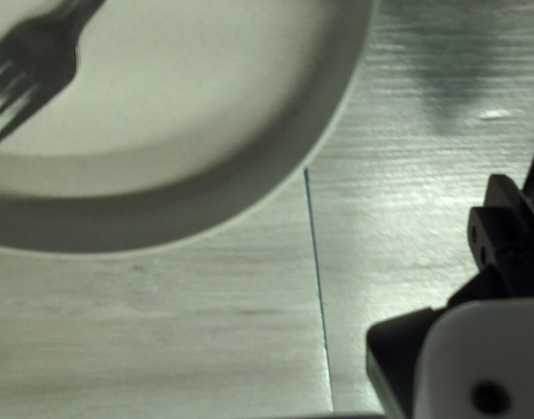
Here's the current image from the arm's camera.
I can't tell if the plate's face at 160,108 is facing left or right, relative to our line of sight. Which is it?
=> Left
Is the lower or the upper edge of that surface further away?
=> Lower
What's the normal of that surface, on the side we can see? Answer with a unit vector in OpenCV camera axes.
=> x=-0.14, y=0.54, z=-0.83
